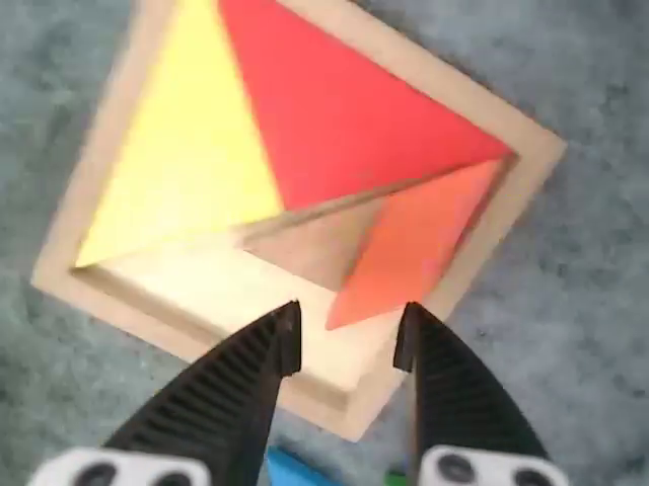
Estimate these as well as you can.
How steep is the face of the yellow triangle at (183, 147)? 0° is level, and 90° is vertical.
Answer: 2°.
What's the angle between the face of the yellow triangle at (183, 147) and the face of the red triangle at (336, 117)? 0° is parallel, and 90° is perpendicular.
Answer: 2°.
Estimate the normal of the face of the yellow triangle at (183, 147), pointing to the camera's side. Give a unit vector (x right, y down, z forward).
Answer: x=-0.04, y=0.28, z=-0.96
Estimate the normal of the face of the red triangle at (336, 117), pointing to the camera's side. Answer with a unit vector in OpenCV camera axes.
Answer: x=-0.01, y=0.26, z=-0.97
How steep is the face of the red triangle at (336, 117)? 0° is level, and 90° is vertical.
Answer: 3°.
